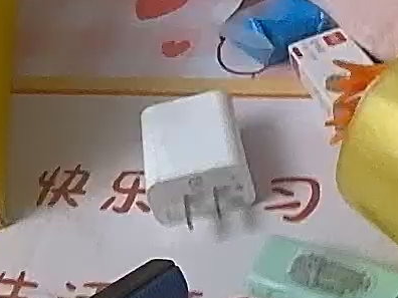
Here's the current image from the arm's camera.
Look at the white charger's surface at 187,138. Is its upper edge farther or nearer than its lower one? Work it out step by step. Normal (right, down, forward): [-0.25, -0.71, -0.66]
Result: farther
